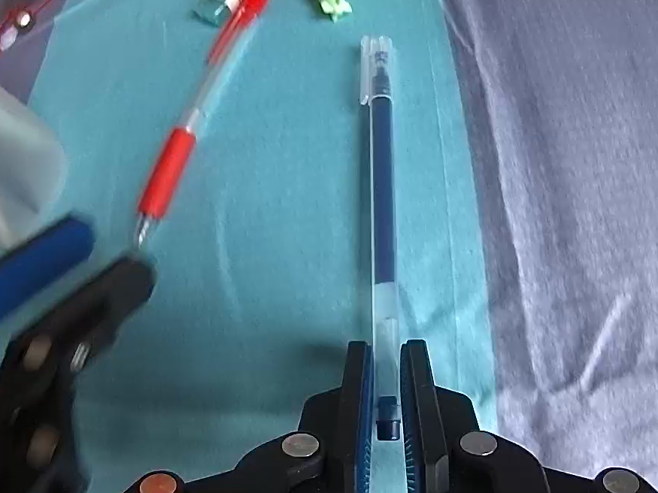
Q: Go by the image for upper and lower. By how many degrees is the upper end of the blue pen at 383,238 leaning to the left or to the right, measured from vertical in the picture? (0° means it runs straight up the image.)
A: To the left by 2°
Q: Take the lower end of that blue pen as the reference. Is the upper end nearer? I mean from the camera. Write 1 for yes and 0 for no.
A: 0
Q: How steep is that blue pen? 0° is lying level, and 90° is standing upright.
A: 1°
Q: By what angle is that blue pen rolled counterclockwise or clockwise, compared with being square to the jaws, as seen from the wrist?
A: Counterclockwise by 2°
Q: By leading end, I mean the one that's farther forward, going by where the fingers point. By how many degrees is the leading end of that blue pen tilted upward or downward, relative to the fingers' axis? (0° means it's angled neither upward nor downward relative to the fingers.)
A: Upward by 55°
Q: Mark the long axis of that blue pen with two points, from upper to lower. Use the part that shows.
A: 377,36 and 389,440
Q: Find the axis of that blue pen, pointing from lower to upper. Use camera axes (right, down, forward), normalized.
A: [0.01, -0.95, 0.31]
